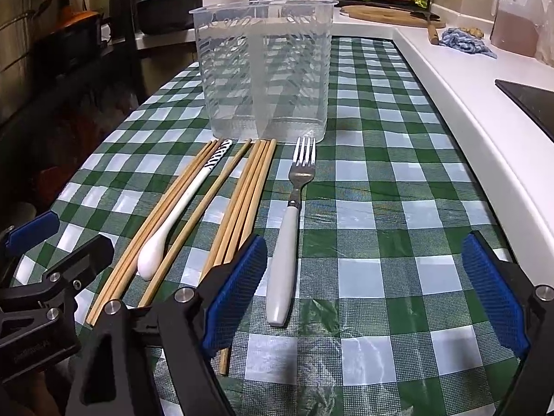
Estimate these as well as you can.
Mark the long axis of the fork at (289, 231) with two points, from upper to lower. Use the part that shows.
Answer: (309, 136) and (274, 327)
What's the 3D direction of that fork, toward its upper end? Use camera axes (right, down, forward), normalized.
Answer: [0.19, -0.69, 0.70]
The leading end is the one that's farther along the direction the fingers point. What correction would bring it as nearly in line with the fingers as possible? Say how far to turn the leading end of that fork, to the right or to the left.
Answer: turn it 3 degrees right
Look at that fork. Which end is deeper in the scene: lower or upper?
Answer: upper
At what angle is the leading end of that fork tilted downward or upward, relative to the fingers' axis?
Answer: 20 degrees up
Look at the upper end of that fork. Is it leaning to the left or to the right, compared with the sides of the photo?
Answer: right
